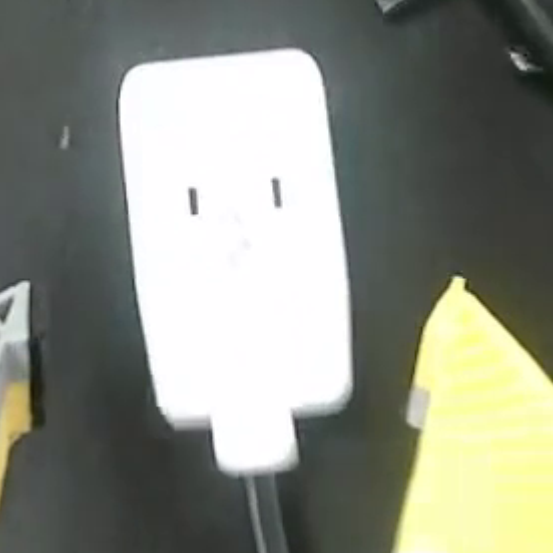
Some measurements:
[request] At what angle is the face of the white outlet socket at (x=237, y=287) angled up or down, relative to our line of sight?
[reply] 2° down.
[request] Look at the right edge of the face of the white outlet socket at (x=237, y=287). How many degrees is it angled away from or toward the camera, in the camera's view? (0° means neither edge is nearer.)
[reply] 7° away.
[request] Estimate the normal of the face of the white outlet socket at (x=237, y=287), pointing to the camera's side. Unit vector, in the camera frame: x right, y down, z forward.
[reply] (0.17, 0.02, -0.99)
